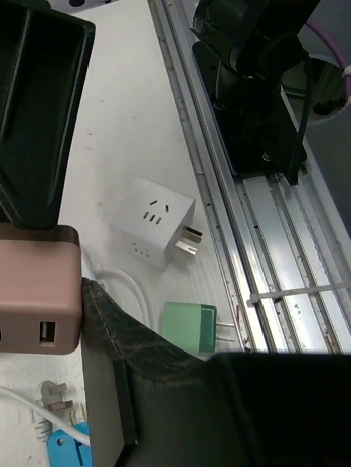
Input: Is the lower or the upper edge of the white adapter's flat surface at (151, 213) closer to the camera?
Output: The lower edge
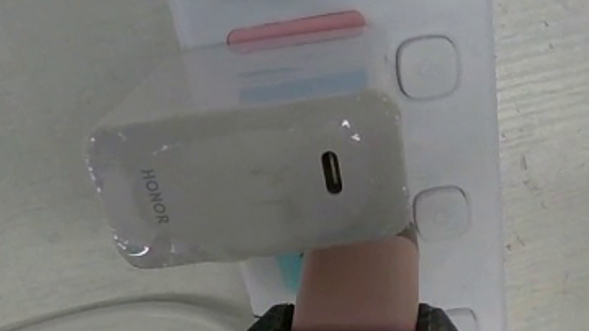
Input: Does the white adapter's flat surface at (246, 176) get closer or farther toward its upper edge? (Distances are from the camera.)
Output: Closer
